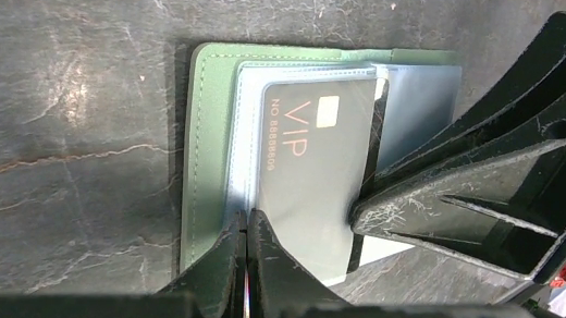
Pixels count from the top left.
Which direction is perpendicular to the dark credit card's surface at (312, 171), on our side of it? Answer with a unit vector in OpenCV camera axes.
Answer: x=0.58, y=0.30, z=-0.76
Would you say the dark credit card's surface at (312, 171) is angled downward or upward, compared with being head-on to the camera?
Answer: Downward.
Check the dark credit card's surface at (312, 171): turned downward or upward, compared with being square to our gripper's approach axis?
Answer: Upward.
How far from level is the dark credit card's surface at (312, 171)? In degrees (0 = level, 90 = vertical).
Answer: 7 degrees.
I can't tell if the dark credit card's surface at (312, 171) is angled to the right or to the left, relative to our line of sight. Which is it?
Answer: To the right.
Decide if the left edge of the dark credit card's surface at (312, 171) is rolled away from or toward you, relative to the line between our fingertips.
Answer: Toward me.
